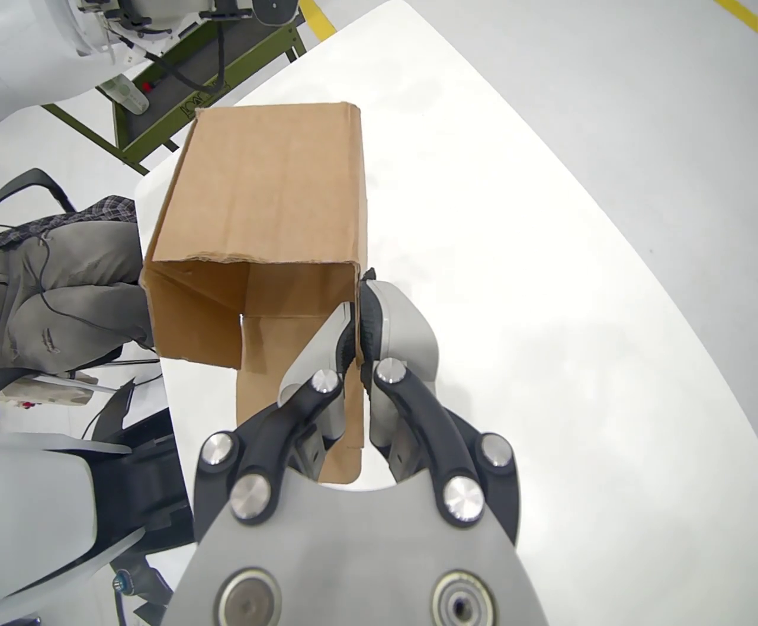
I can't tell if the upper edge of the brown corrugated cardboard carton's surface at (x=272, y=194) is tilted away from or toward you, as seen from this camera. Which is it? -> Away.
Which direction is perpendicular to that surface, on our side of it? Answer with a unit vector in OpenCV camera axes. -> (0.03, -0.23, -0.97)
